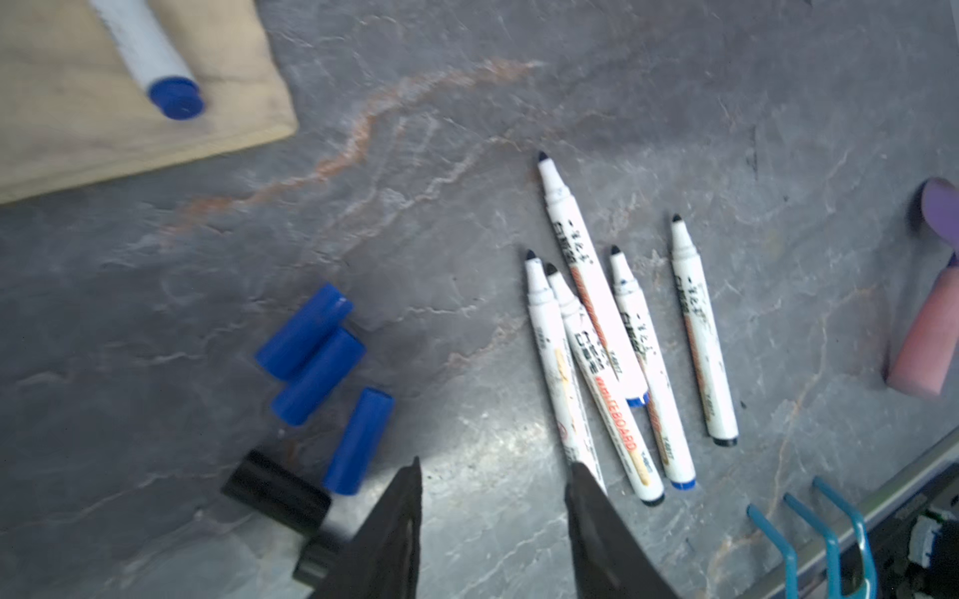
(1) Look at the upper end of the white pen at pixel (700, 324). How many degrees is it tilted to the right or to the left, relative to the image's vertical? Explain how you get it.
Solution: Ends: upper (675, 214); lower (726, 446)
Result: left by 12 deg
